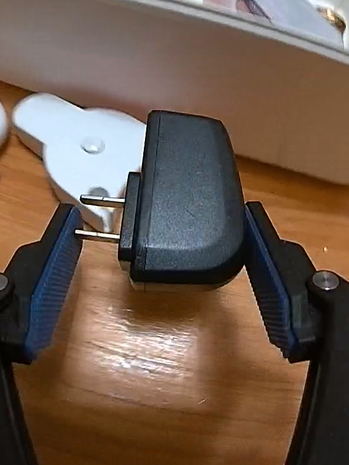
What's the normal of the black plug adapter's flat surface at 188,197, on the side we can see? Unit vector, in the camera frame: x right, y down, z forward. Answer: x=0.10, y=-0.45, z=-0.88
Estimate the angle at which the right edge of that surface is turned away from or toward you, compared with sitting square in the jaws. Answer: away by 4 deg
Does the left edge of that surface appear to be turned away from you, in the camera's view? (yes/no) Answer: no
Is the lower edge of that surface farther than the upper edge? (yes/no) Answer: no
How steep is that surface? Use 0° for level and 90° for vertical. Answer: 3 deg
